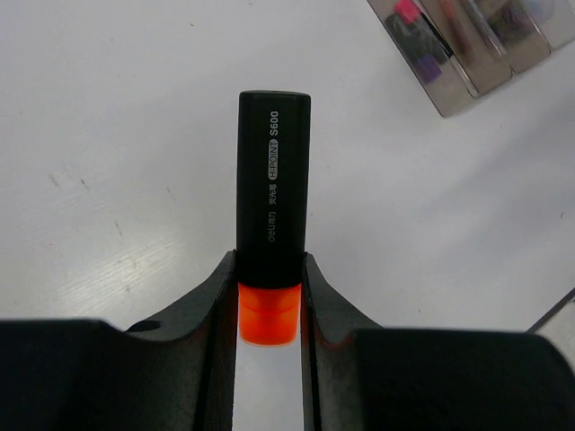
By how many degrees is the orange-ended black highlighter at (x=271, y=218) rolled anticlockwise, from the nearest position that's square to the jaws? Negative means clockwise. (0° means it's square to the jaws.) -1
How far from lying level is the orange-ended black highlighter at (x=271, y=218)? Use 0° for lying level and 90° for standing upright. 28°
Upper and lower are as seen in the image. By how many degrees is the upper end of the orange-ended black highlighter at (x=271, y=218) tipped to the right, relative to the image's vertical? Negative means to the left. 1
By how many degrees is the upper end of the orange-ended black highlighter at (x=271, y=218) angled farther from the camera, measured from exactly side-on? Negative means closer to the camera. -23
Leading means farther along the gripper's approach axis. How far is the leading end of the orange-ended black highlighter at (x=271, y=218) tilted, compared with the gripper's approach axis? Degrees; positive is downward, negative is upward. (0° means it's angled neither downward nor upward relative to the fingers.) -59
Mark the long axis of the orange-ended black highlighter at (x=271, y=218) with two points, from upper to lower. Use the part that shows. (x=273, y=91) and (x=270, y=346)
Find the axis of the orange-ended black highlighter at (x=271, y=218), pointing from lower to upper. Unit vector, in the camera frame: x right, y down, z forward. x=0.02, y=-0.94, z=-0.33
